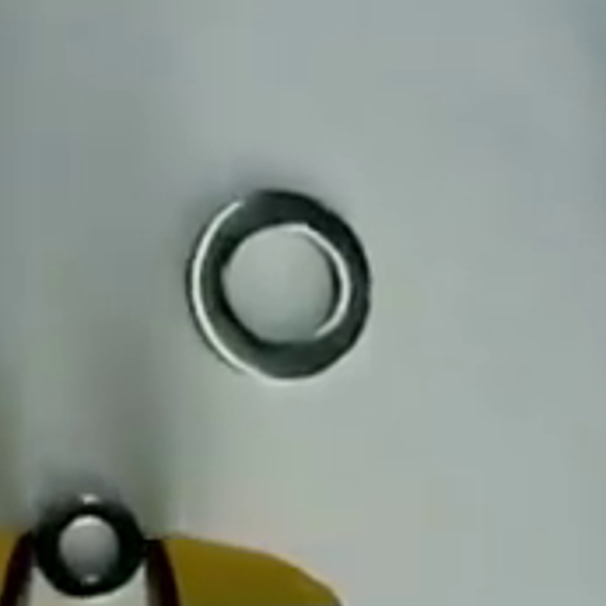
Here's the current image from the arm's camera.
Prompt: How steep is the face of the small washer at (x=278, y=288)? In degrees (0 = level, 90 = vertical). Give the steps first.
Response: Normal (right, down, forward): [0.31, -0.15, -0.94]
Up: [0.32, -0.14, -0.94]
Result: 1°

